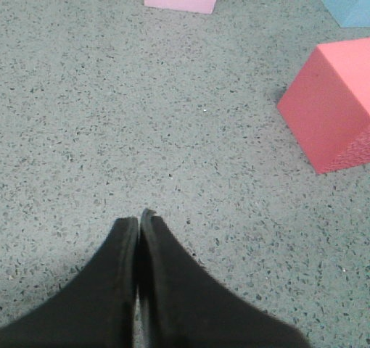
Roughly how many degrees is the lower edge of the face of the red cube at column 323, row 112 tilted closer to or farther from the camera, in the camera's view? 12° farther from the camera.
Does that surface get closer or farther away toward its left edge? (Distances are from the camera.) Farther away.
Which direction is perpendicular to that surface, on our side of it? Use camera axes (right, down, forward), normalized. [-0.91, 0.21, -0.35]
